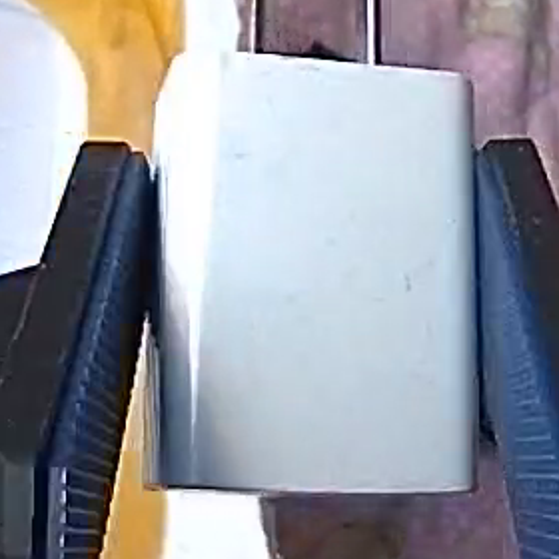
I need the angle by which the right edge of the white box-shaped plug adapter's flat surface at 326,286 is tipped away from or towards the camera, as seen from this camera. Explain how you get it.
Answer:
Normal (right, down, forward): (0.19, -0.03, -0.98)
Result: away from the camera by 13°
